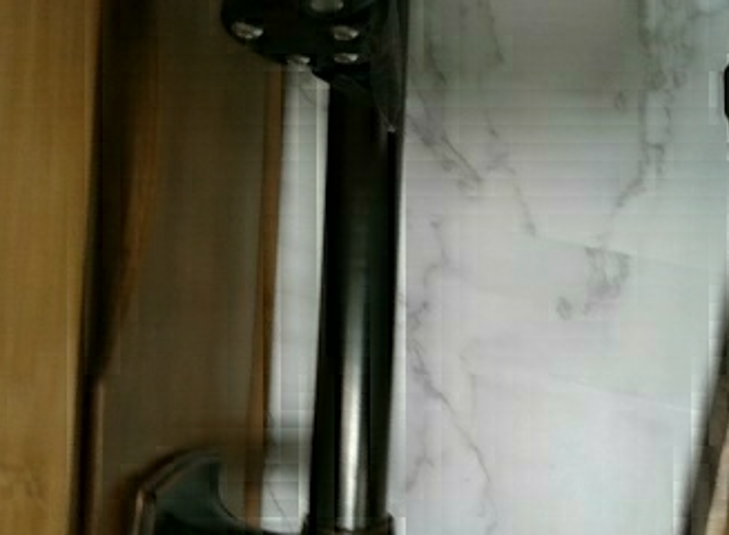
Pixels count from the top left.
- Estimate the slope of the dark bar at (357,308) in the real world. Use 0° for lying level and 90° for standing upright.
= 0°.
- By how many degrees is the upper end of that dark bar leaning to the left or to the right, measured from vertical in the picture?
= 2° to the right.
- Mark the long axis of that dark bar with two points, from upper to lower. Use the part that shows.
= (366,94) and (347,533)
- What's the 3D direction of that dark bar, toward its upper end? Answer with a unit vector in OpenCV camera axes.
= [0.04, -1.00, 0.03]
